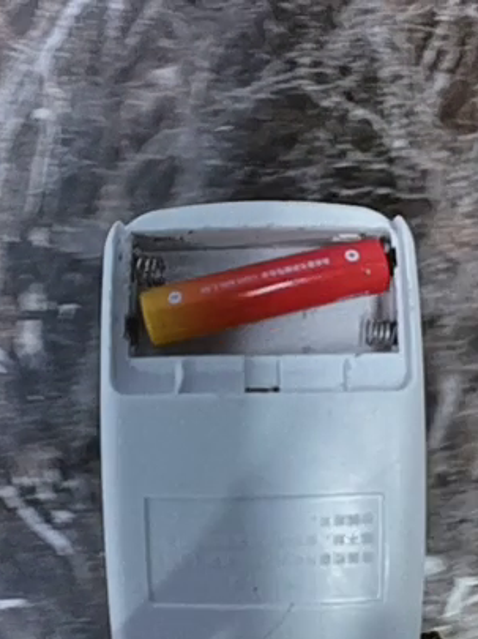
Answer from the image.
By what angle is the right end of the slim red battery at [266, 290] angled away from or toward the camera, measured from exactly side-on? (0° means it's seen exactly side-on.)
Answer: away from the camera by 5°
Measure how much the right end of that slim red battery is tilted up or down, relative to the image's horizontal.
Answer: up by 14°
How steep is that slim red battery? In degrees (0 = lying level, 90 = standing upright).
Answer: 29°
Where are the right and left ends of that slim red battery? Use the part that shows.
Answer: [389, 262] and [144, 322]
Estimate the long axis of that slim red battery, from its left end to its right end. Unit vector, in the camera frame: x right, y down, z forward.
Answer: (0.97, -0.25, 0.02)
